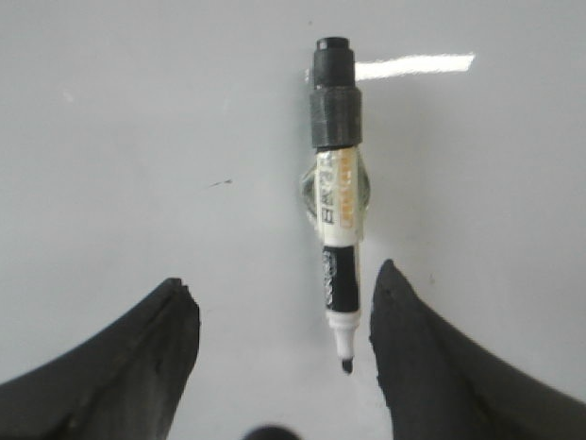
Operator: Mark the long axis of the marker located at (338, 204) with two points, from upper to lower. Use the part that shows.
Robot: (330, 37) and (346, 372)
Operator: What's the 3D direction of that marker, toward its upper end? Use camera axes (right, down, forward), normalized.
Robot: x=-0.06, y=-0.98, z=-0.20
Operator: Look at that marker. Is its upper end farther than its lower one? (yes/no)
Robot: no
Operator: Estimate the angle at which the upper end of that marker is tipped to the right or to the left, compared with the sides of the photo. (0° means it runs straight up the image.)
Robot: left by 3 deg
